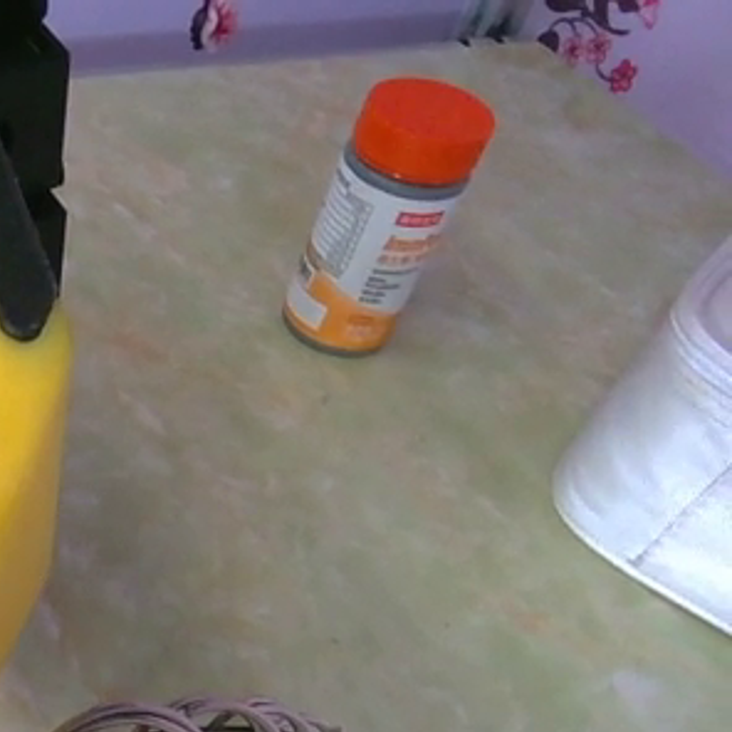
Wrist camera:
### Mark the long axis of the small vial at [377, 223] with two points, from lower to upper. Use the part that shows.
[319, 349] and [442, 82]

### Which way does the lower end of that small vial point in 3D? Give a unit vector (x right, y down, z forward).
(-0.35, 0.77, 0.54)

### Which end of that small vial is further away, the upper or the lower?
The lower end.

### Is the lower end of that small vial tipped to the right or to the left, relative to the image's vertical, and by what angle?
25° to the left.

